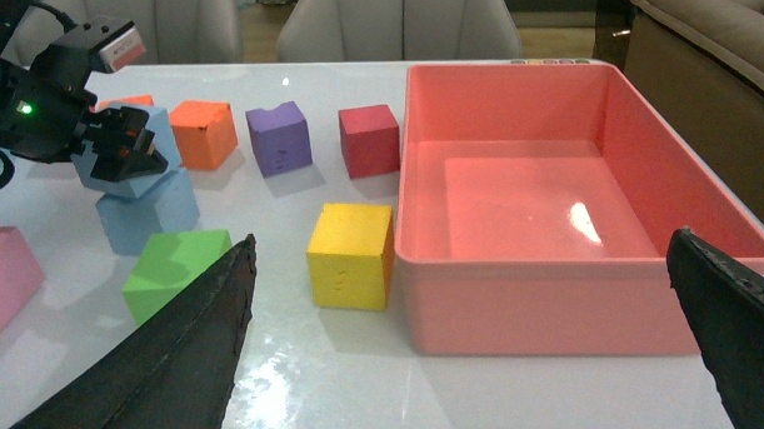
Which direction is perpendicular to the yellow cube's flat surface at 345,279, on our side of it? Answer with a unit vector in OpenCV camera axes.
x=-0.16, y=0.65, z=-0.75
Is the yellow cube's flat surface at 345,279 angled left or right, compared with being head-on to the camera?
left
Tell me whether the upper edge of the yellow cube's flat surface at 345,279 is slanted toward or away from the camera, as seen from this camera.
toward the camera
